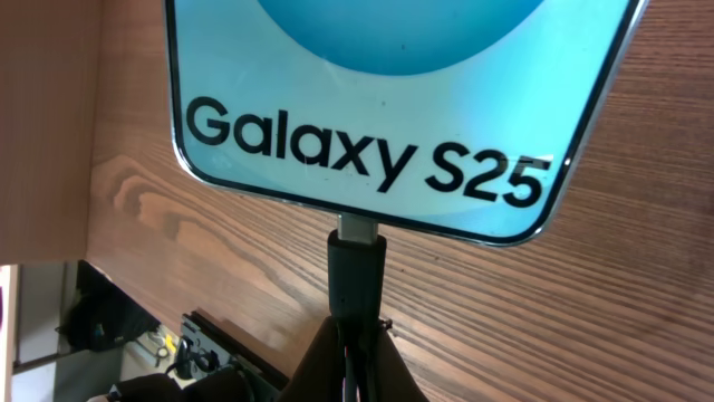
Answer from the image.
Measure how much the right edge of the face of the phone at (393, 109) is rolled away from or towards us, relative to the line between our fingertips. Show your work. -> Normal (right, down, forward): [-0.18, 0.34, -0.92]
Line between the fingertips: [1.00, 0.01, 0.00]
Result: 10 degrees towards.
